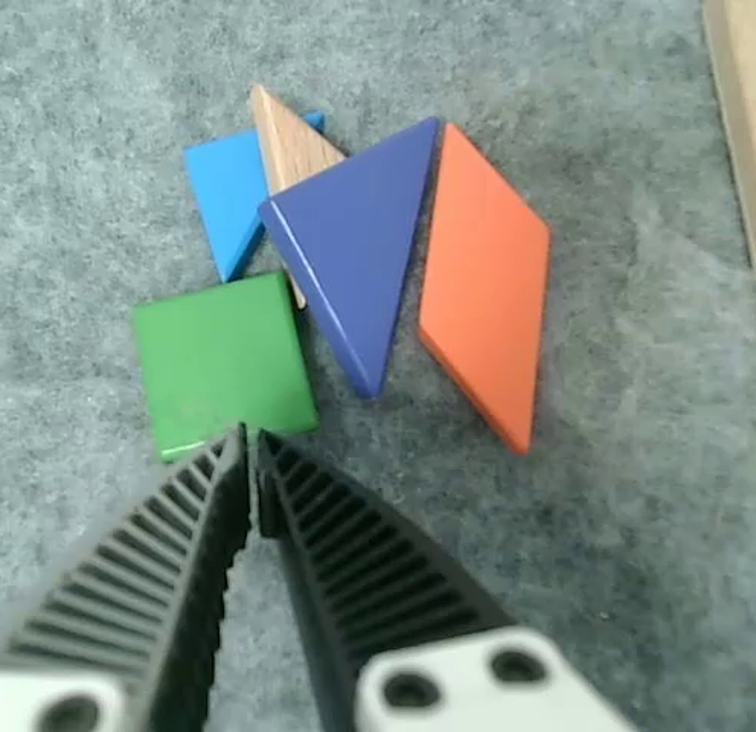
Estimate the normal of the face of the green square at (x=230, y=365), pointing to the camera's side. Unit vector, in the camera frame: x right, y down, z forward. [-0.05, -0.18, -0.98]
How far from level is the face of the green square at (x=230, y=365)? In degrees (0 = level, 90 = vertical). 3°.
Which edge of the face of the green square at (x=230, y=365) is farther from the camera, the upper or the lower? The upper edge.
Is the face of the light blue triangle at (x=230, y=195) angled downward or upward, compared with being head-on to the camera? Upward.
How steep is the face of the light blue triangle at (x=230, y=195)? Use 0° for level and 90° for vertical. 3°.
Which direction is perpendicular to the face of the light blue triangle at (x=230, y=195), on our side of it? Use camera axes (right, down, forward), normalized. [-0.02, -0.17, -0.99]
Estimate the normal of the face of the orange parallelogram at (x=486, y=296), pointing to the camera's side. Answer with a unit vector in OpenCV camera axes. [0.01, -0.21, -0.98]
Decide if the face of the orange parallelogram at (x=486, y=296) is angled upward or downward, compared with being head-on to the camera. Upward.
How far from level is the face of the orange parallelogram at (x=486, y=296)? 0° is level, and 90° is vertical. 2°.
